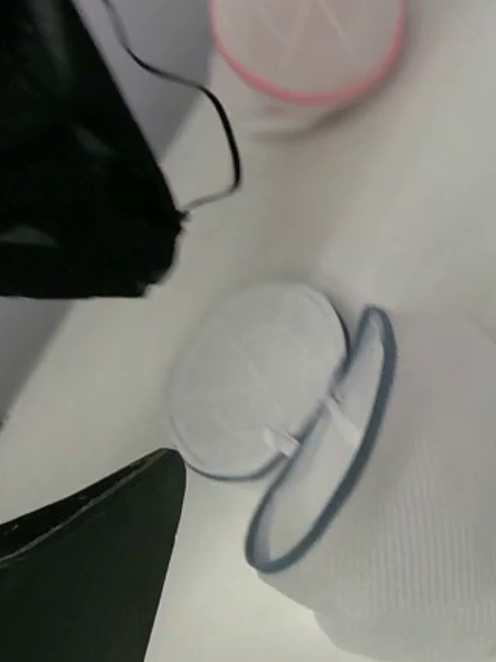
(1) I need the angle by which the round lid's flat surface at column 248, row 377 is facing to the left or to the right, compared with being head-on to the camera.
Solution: To the left by 41 deg.
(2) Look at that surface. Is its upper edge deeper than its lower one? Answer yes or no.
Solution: Yes.
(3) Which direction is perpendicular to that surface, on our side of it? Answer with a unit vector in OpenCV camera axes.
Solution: x=-0.61, y=-0.40, z=-0.68
